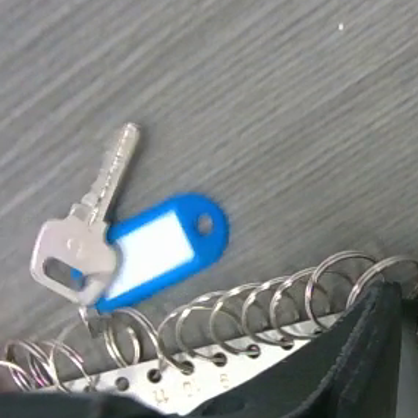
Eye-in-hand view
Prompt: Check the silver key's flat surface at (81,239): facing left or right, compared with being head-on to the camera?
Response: left

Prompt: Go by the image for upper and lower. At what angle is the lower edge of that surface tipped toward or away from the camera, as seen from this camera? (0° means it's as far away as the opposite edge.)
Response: away by 4°

